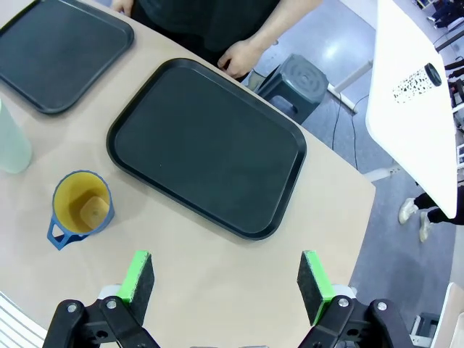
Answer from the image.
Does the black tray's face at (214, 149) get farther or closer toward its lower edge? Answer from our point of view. closer
